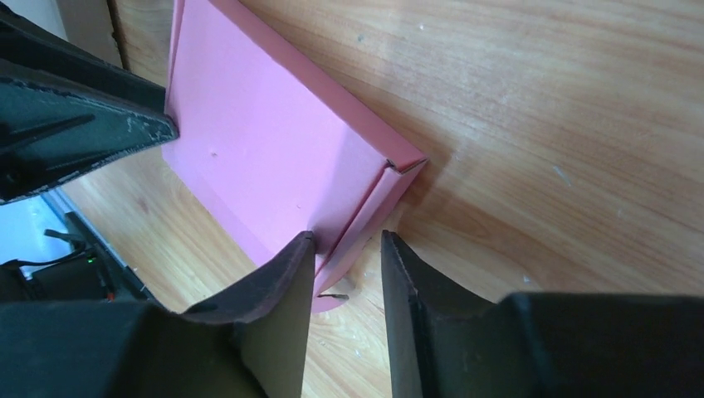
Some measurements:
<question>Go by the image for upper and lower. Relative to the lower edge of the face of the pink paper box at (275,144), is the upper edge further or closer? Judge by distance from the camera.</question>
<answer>closer</answer>
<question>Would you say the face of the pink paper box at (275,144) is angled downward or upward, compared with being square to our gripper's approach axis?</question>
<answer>up</answer>
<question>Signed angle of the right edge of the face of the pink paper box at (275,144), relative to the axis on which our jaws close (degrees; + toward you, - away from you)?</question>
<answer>35</answer>
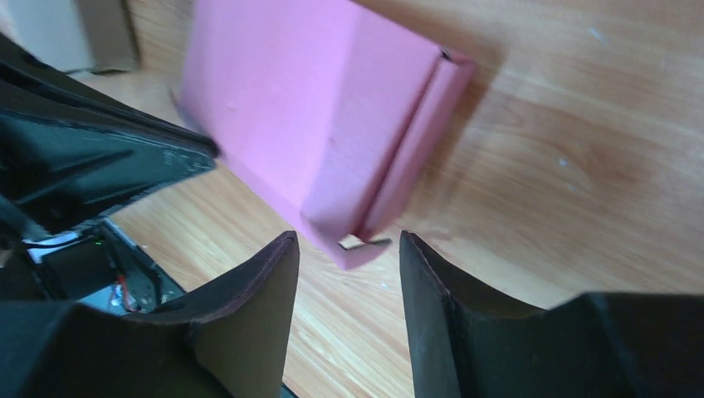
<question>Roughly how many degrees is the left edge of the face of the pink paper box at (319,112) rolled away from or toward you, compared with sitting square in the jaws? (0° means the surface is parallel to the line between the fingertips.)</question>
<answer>away by 33°</answer>
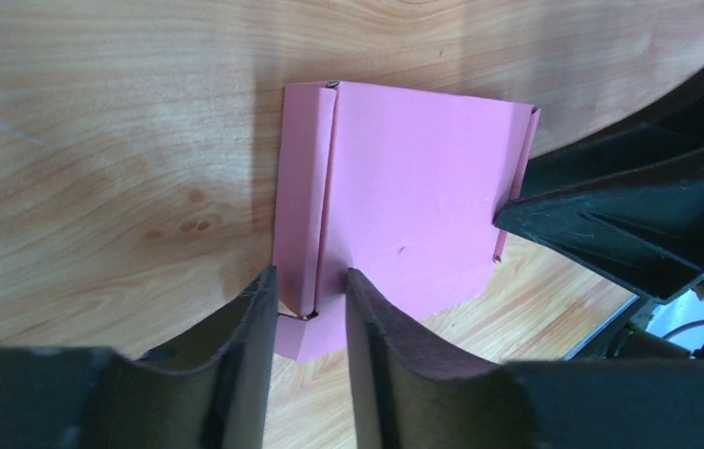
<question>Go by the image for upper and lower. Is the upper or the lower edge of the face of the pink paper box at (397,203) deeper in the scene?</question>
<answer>lower</answer>
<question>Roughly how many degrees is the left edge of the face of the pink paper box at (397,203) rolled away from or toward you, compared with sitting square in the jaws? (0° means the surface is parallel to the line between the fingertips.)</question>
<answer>toward by 35°</answer>
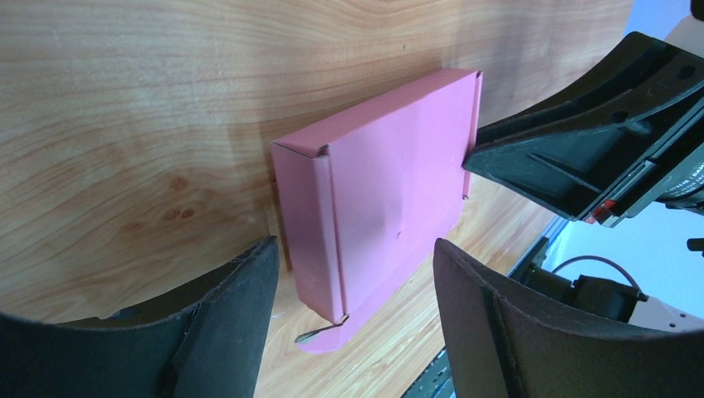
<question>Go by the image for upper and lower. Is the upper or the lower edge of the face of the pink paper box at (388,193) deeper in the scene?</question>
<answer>lower</answer>
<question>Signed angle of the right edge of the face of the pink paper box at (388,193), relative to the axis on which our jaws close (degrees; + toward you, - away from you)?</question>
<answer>-50</answer>
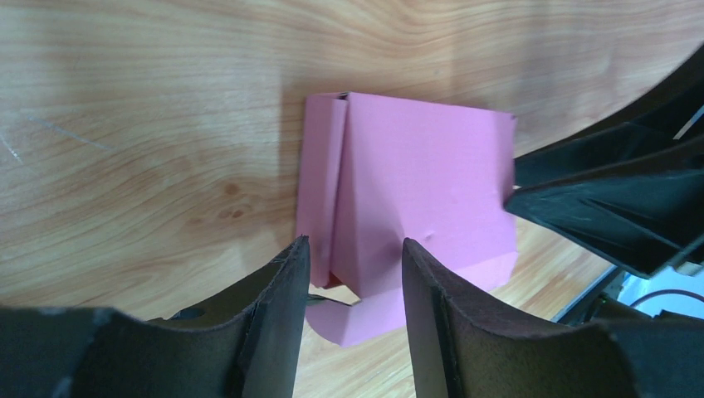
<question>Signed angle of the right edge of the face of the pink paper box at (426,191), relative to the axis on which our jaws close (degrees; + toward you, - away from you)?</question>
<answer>-37</answer>
